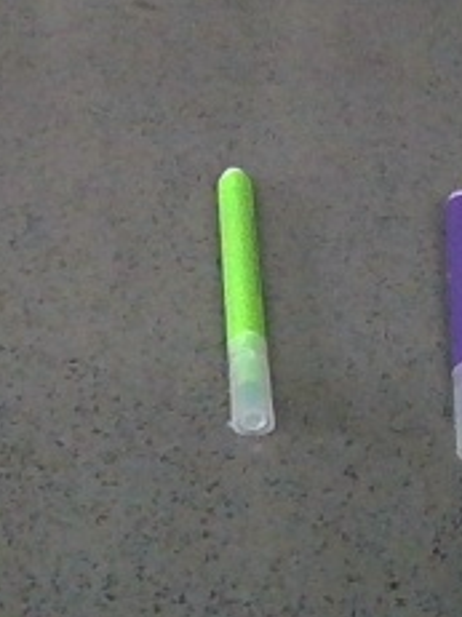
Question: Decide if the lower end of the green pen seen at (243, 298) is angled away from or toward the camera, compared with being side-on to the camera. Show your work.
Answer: Ends: lower (254, 434); upper (233, 169)
Axis, upper to lower (right, down, forward): x=0.05, y=0.76, z=-0.65
Result: toward

